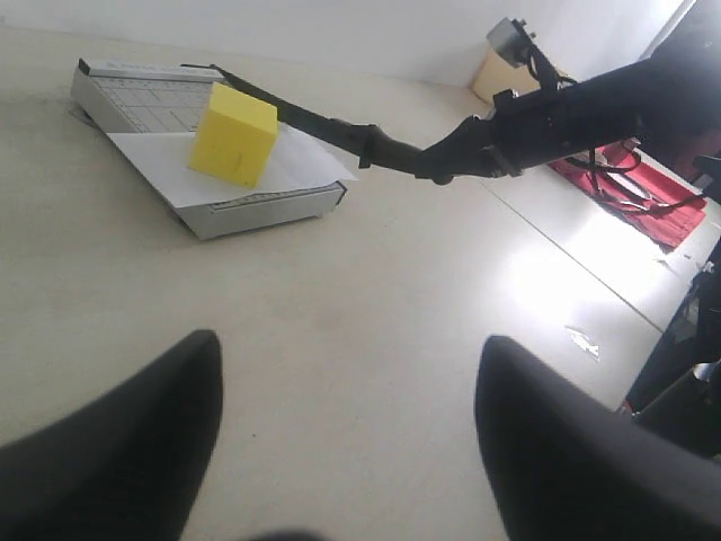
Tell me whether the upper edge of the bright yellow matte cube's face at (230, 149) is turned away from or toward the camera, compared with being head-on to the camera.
Toward.
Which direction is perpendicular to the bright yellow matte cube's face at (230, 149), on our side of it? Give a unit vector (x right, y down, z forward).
x=0.13, y=0.65, z=-0.75
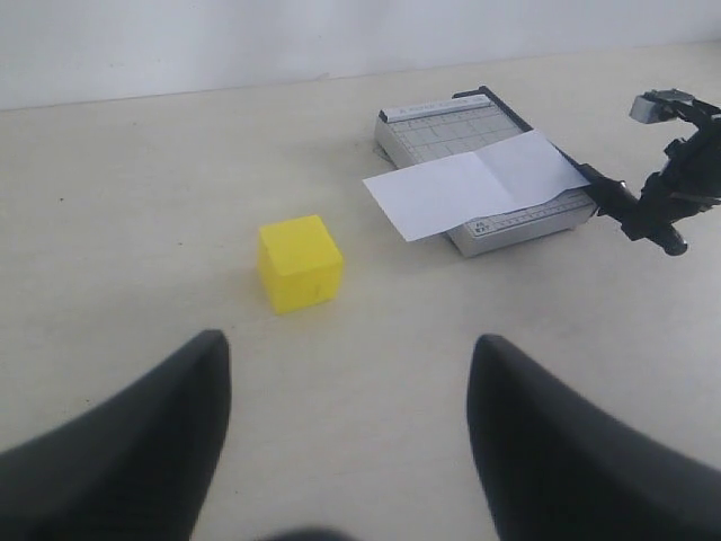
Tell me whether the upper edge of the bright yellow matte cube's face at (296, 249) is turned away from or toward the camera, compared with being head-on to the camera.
Away.
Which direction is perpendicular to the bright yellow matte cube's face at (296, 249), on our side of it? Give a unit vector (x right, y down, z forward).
x=0.17, y=-0.61, z=-0.78
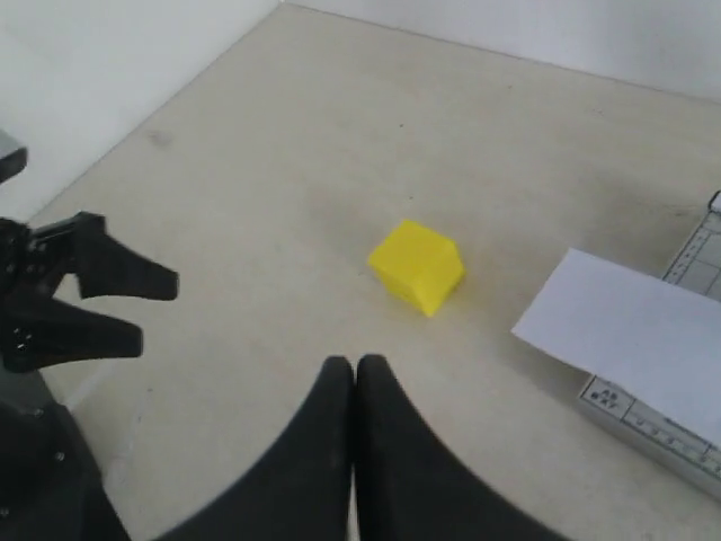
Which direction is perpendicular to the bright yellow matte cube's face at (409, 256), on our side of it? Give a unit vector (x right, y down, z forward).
x=-0.35, y=-0.54, z=-0.76
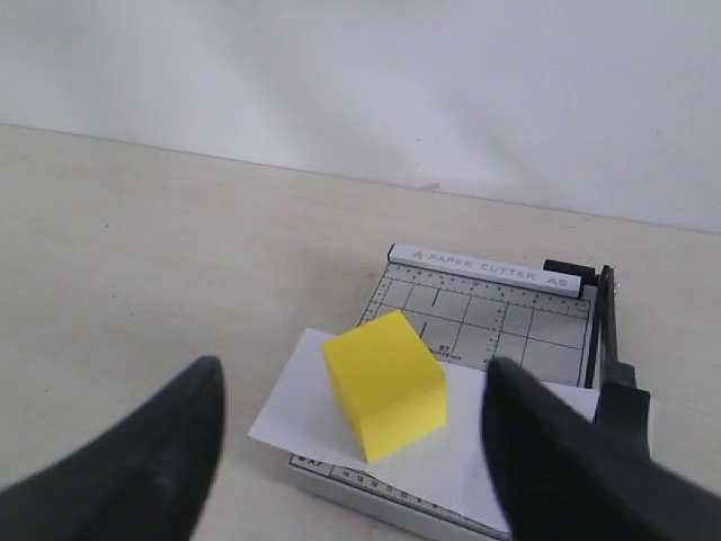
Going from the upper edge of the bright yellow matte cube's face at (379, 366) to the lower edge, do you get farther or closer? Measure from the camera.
Closer.
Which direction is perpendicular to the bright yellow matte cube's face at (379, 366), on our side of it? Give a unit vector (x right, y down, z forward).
x=-0.11, y=-0.70, z=-0.71
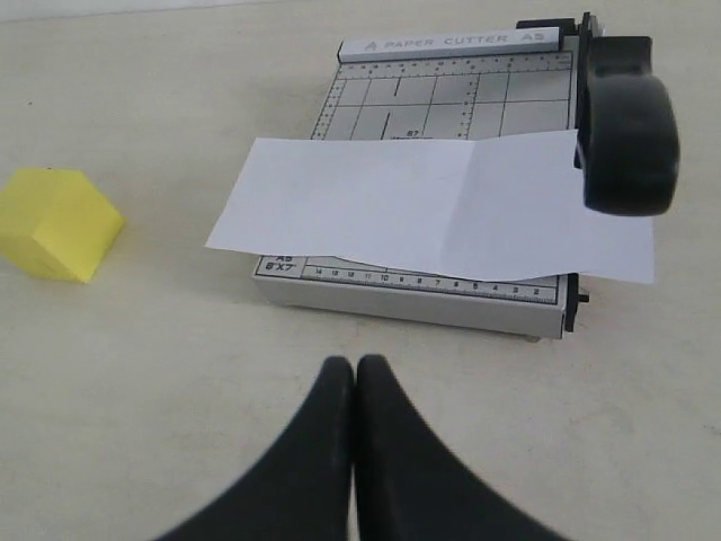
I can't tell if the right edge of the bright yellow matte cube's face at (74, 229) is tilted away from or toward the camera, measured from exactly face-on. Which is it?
Away.
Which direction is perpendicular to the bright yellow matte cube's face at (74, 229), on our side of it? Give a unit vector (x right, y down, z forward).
x=0.94, y=0.07, z=-0.35
